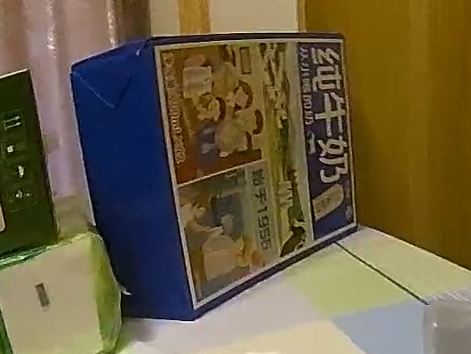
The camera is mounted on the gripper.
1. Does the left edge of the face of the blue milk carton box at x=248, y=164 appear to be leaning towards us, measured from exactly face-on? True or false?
True
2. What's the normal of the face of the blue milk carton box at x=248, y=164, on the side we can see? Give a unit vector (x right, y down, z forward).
[0.78, -0.04, -0.62]
